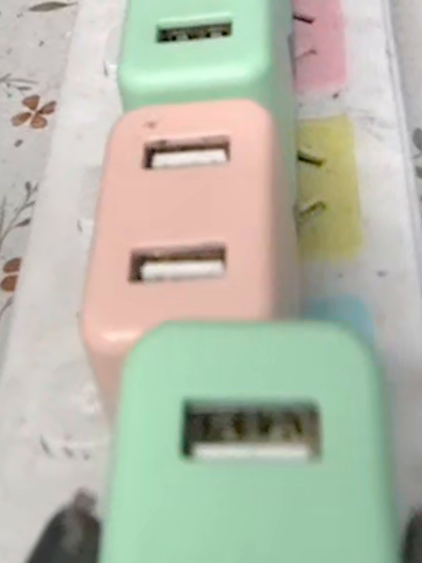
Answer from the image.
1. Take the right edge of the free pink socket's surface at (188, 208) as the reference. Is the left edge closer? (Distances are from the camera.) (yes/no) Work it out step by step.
Normal (right, down, forward): [-0.15, -0.55, -0.82]
Result: no
